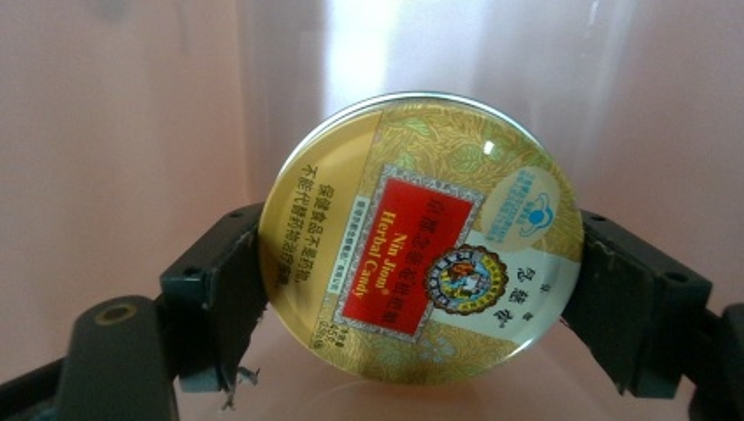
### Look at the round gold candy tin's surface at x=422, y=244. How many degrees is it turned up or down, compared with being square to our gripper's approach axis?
Down by 2 deg

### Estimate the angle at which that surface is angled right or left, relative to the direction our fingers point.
Left by 2 deg

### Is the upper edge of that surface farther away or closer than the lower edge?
Closer

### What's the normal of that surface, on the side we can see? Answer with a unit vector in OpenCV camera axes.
x=-0.03, y=0.32, z=-0.95

